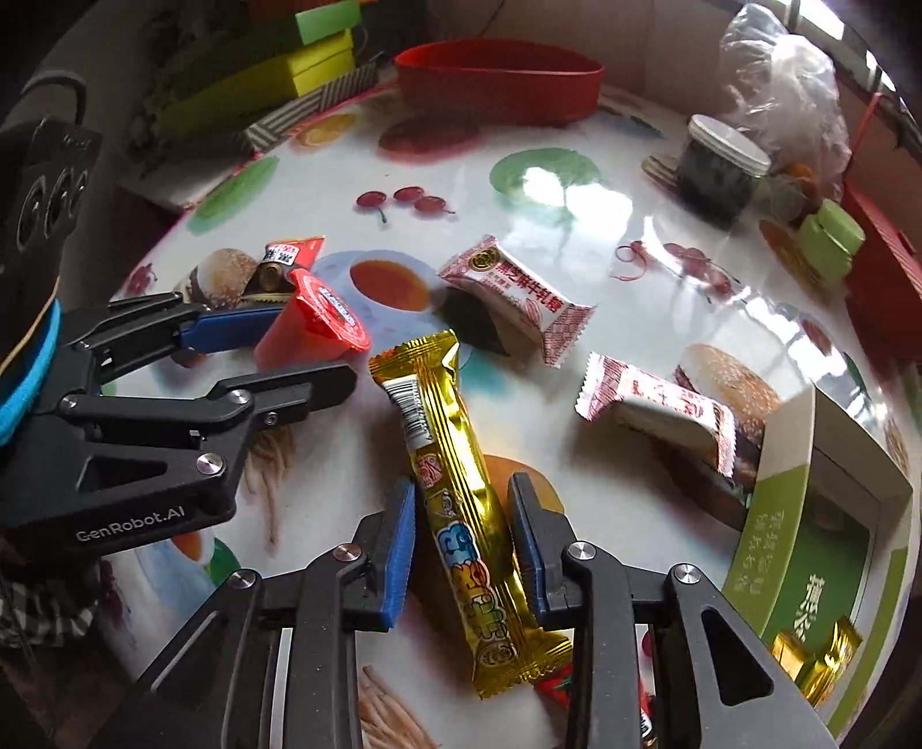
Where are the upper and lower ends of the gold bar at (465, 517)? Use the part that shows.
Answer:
(411, 339) and (524, 690)
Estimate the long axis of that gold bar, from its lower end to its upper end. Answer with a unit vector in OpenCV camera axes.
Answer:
[-0.30, -0.86, 0.41]
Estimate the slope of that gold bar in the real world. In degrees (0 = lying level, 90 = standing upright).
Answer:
1°.
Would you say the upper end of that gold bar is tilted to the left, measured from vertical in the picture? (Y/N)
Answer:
Y
